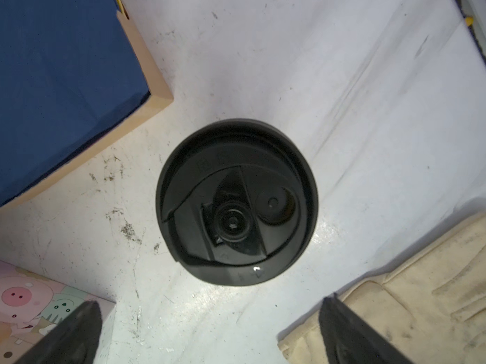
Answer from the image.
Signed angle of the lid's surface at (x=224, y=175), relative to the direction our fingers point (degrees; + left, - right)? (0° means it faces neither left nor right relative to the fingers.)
8

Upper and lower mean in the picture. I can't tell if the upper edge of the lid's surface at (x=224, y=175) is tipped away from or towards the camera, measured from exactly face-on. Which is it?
Towards.

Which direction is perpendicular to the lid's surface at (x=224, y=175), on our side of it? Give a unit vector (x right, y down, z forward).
x=0.03, y=0.23, z=-0.97

